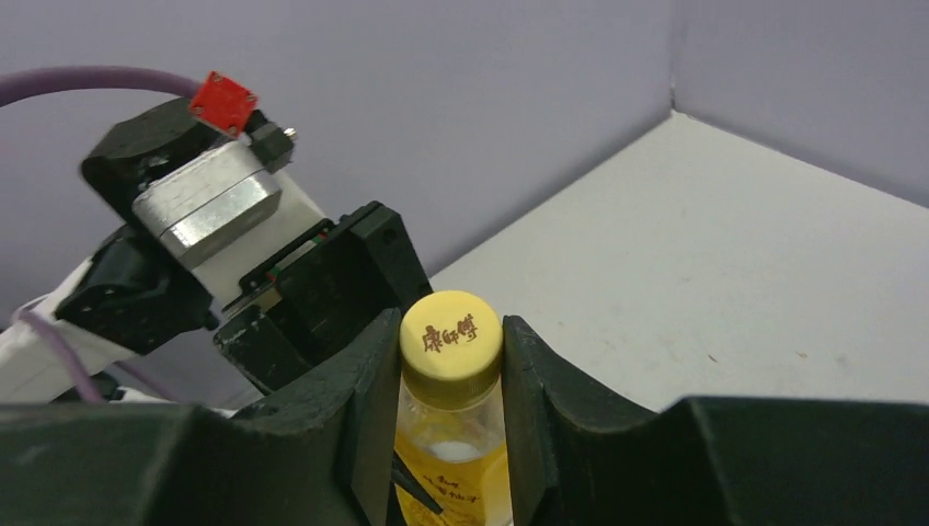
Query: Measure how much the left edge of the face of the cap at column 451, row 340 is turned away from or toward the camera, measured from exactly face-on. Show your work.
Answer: Normal (right, down, forward): [-0.05, -0.53, -0.85]
Result: away by 5°
